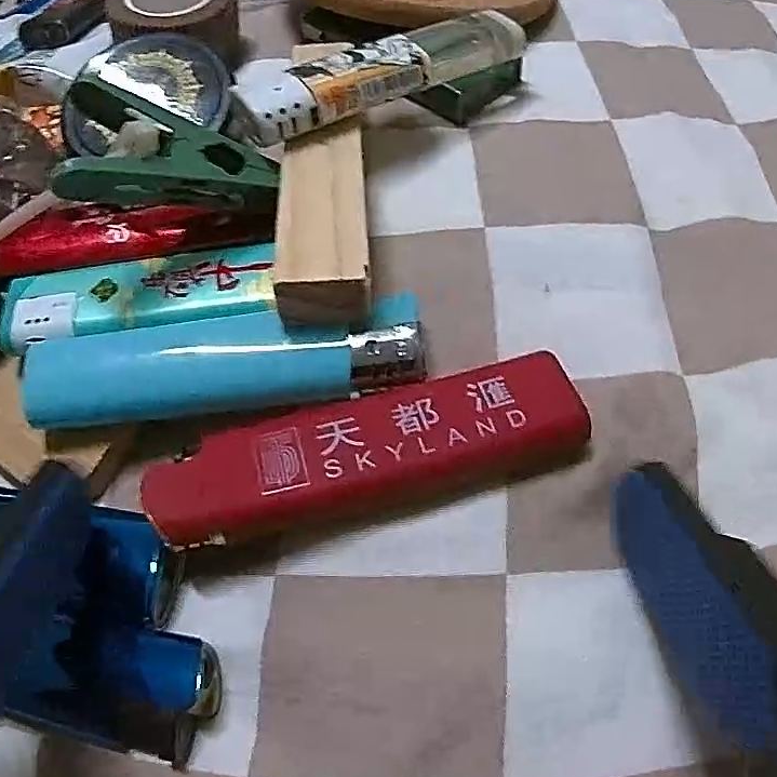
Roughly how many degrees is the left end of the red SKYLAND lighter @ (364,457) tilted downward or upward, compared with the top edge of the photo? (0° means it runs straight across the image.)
Downward by 14°.
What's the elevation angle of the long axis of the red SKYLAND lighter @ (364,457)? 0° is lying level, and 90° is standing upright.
4°.
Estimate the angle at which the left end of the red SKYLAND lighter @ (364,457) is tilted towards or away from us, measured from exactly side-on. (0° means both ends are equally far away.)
Towards us by 4°.
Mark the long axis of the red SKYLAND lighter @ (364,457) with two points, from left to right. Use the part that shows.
(142,505) and (583,395)
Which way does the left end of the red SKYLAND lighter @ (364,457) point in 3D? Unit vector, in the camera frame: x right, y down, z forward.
x=-0.96, y=0.24, z=-0.12
